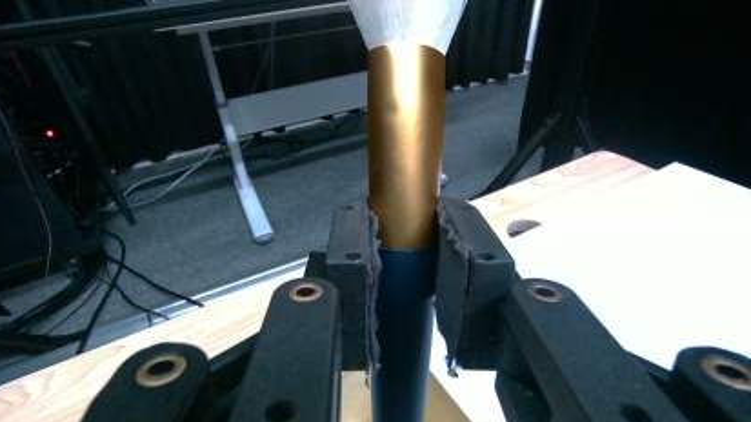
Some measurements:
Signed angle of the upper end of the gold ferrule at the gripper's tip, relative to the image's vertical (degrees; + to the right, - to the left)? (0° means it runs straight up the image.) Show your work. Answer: Ends: upper (409,43); lower (401,248)
Result: 2
